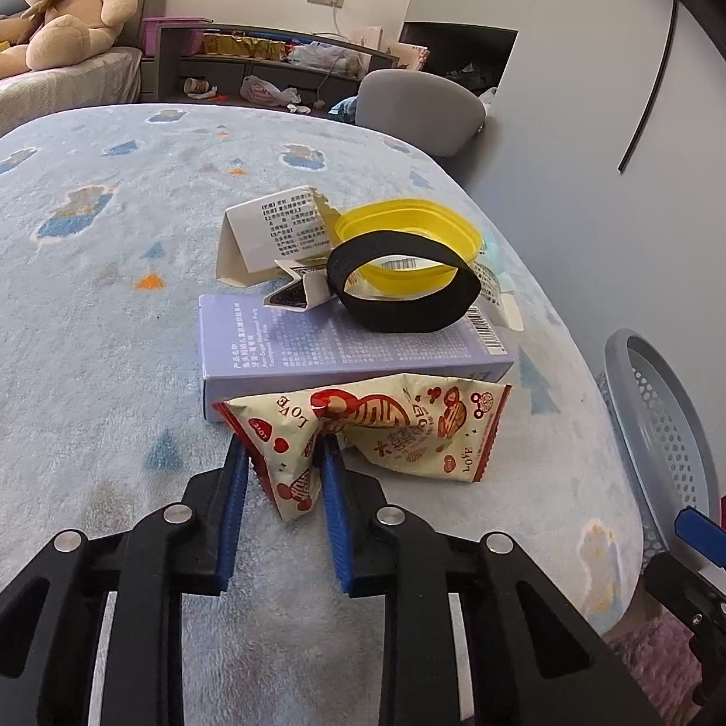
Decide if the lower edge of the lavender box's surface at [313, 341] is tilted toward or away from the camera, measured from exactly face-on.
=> toward
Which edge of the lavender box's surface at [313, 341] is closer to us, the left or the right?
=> left
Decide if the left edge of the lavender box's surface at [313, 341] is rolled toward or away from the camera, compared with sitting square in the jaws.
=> toward
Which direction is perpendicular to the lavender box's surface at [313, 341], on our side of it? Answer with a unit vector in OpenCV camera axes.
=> (0.34, -0.60, -0.72)
